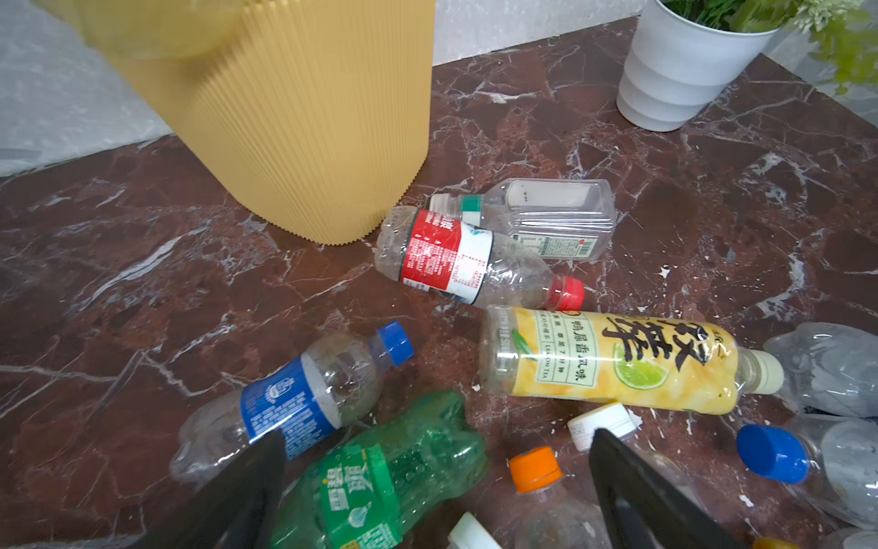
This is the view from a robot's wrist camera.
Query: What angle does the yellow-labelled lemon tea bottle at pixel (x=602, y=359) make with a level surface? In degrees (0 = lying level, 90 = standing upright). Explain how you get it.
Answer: Ends: right (x=784, y=380); left (x=480, y=345)
Axis, left to right (right, down, forward): [0.99, 0.11, 0.01]
Up: [0.01, -0.47, -0.88]
Result: 3 degrees.
